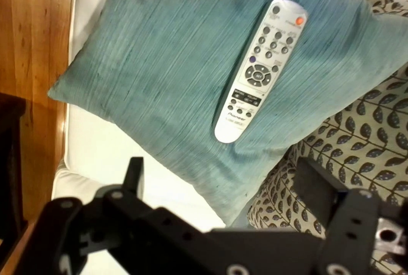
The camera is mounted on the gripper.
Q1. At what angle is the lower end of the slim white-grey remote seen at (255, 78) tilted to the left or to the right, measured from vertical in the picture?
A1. left by 27°

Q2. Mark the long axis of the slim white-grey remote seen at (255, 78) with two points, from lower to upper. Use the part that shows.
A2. (223, 142) and (294, 2)

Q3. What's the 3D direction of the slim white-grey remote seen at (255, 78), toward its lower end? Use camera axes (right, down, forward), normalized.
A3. [-0.41, 0.87, 0.29]

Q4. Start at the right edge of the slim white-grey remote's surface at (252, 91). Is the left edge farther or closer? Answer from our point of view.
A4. closer

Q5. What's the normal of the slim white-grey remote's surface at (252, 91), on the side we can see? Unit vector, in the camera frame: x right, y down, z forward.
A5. [0.14, 0.37, -0.92]

